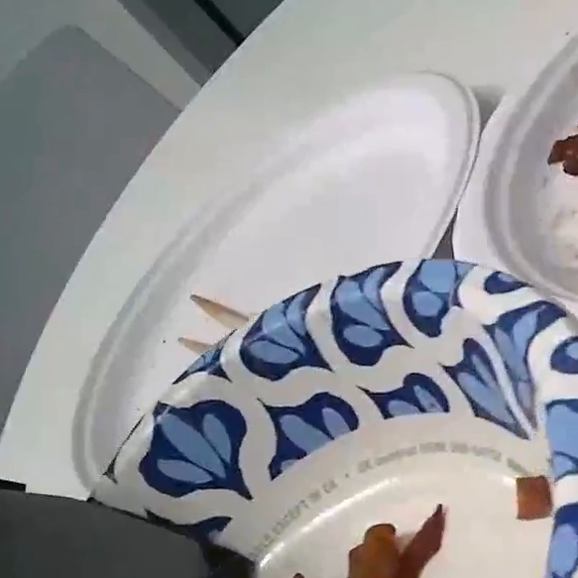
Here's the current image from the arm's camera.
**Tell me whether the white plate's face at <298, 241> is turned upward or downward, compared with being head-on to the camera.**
Upward

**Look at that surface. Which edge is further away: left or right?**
The left edge

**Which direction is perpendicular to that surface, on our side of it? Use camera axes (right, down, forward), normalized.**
[-0.69, -0.60, -0.40]

